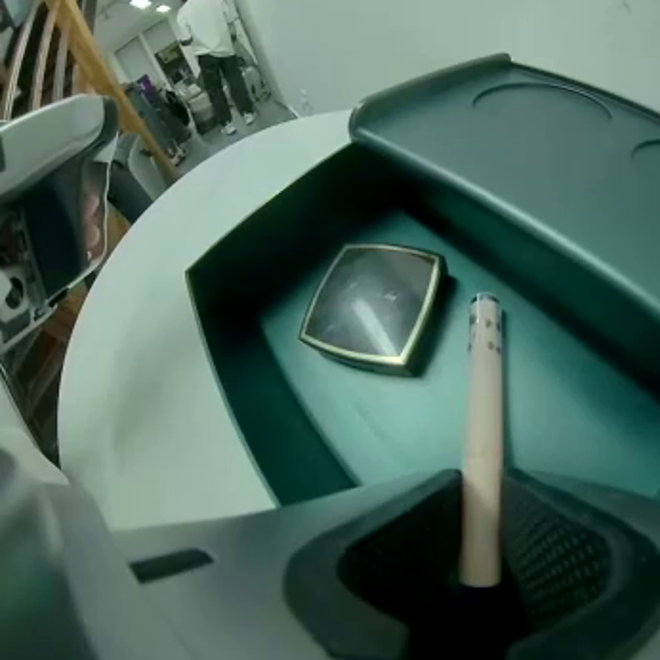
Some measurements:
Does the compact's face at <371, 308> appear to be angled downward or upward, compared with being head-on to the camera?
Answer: up
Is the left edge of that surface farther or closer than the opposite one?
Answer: farther
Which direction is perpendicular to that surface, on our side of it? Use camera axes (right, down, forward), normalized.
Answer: (-0.48, -0.40, -0.78)
